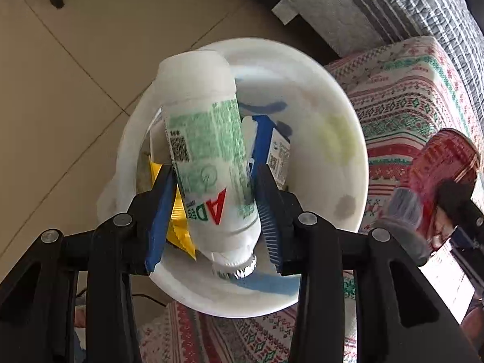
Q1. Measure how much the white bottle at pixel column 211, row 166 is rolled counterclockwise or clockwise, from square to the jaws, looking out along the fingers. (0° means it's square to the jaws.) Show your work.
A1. Ends: upper column 188, row 51; lower column 237, row 278
Axis, lower to upper (right, down, forward): x=-0.19, y=-0.95, z=-0.26
Fingers: x=-0.10, y=-0.53, z=0.84
Result: counterclockwise by 13°

